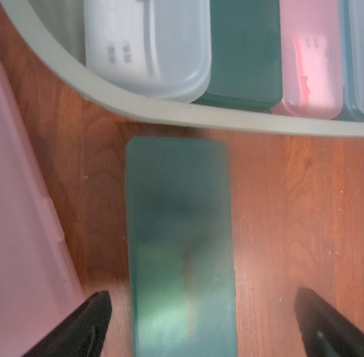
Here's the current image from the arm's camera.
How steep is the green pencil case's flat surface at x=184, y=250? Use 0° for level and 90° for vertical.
1 degree
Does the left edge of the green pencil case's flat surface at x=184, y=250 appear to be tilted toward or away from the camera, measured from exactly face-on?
toward
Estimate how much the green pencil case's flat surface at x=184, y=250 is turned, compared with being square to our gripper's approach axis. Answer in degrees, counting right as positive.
21
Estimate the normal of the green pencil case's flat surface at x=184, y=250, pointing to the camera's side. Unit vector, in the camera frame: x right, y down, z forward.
x=0.21, y=-0.05, z=-0.98
